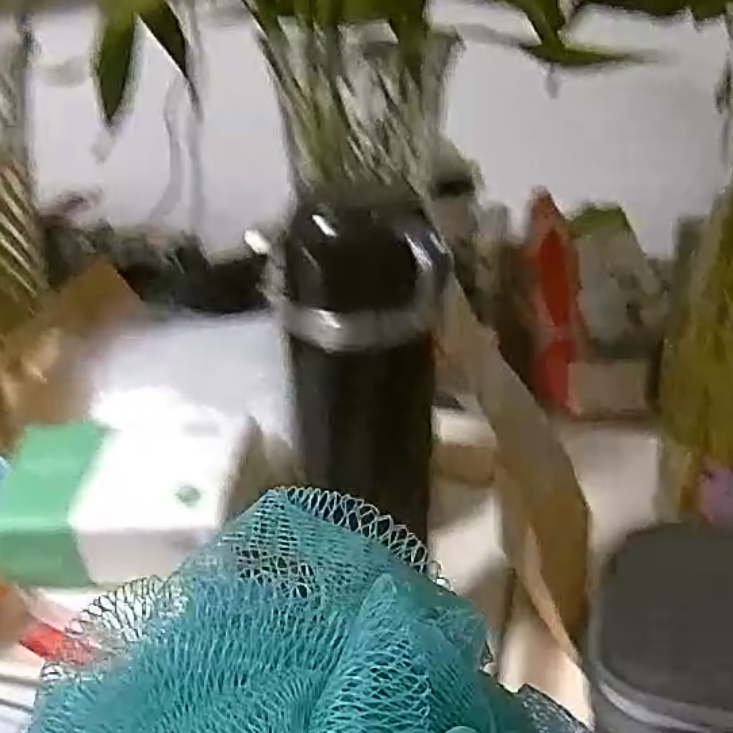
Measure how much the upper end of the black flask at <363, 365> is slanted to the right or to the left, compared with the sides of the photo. 2° left.
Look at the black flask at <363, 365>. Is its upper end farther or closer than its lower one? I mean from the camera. Closer.
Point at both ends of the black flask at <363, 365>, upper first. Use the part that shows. <358, 189> and <367, 541>
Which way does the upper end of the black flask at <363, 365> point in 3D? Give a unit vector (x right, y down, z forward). x=-0.02, y=-0.90, z=-0.43
